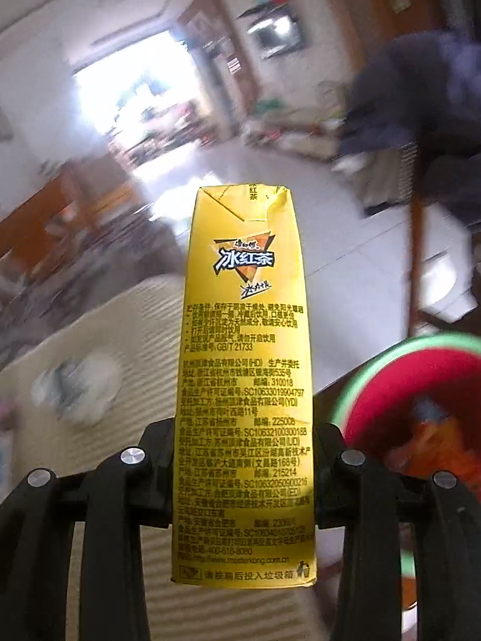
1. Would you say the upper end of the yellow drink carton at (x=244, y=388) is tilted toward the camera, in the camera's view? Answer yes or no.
no
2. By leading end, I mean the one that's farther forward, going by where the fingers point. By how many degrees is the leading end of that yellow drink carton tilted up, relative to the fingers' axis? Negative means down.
55
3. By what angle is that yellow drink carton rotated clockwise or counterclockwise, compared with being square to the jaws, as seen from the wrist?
clockwise by 1 deg
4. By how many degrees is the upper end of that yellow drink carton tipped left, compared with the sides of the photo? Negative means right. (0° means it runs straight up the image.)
-1
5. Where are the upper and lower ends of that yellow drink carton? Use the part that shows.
(x=247, y=183) and (x=240, y=589)
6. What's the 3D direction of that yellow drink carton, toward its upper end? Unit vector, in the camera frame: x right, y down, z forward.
[0.02, -0.94, 0.34]
